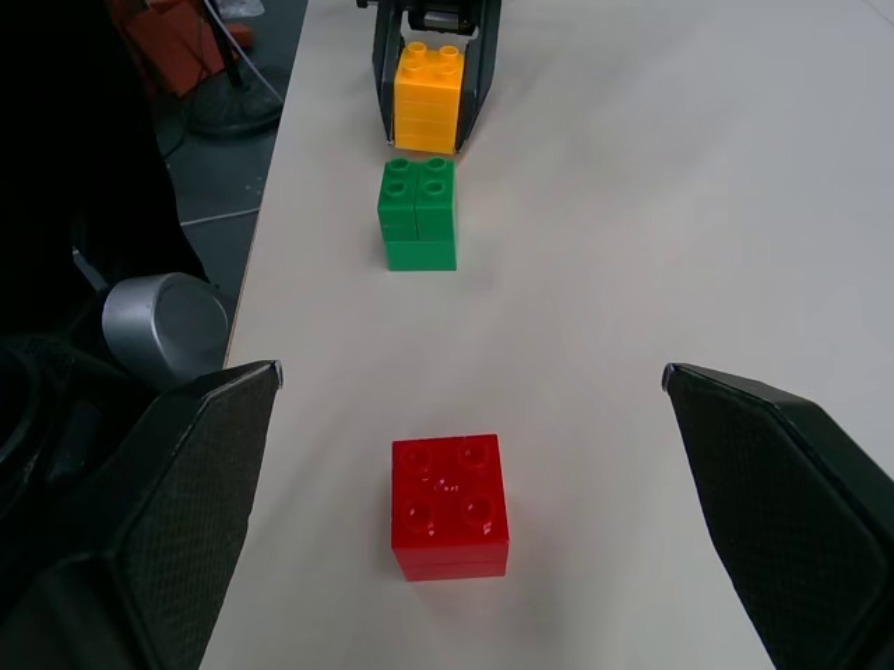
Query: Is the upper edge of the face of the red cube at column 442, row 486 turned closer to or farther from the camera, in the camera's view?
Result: farther
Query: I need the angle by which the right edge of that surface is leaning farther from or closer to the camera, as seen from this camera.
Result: 3° closer
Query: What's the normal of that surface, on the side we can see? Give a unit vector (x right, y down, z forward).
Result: x=-0.05, y=-0.61, z=-0.79
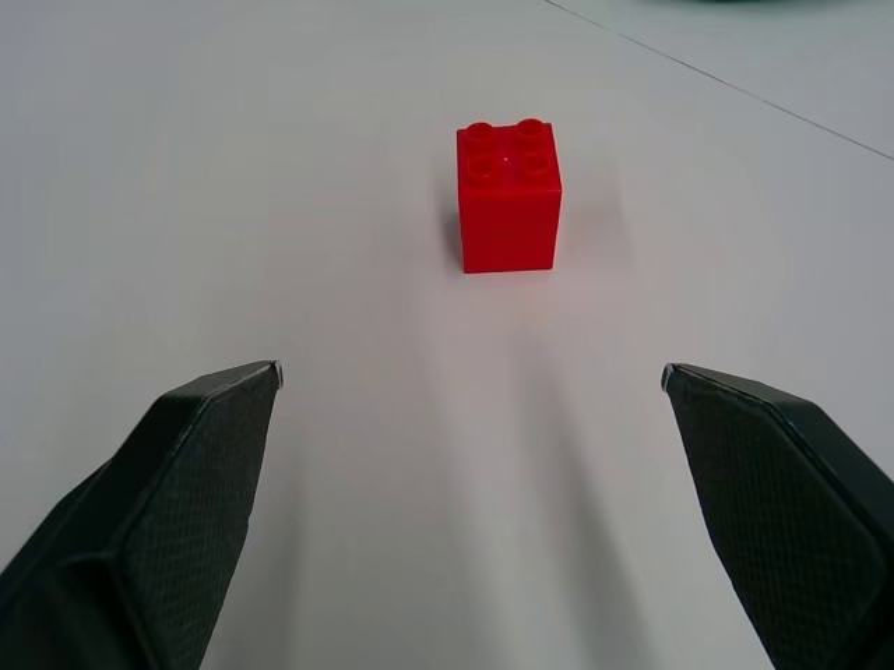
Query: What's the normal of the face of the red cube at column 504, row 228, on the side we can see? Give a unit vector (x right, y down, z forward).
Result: x=0.00, y=0.84, z=-0.55
